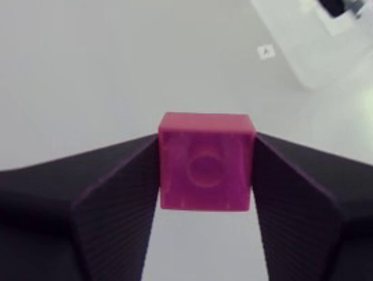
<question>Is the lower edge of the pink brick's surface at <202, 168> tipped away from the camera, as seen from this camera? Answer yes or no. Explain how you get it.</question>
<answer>Normal (right, down, forward): x=-0.06, y=0.34, z=-0.94
Result: Yes</answer>
